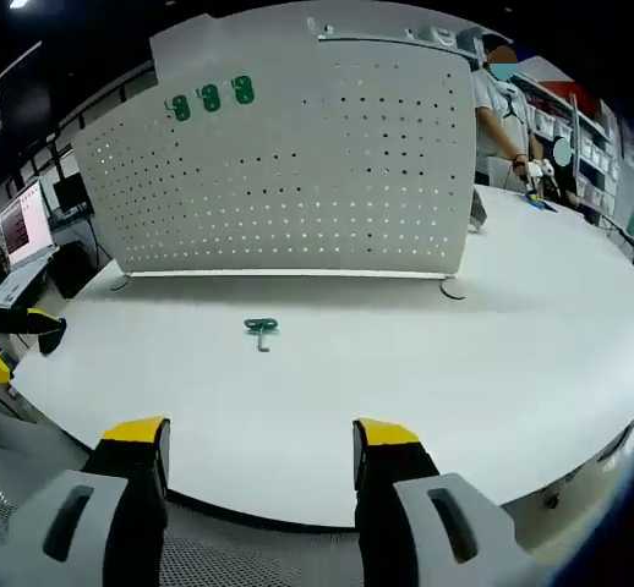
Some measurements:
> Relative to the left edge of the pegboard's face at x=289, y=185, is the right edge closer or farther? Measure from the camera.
Closer
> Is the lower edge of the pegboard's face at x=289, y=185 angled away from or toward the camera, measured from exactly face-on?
Away from the camera
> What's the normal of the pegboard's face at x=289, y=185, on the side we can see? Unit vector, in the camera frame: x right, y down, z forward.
(-0.10, 0.62, -0.78)
